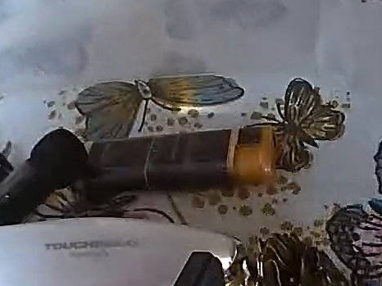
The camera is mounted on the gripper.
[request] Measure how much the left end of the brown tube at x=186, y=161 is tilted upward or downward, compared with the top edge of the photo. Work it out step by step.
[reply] Ends: left x=84, y=173; right x=290, y=150
Result: downward by 6 degrees
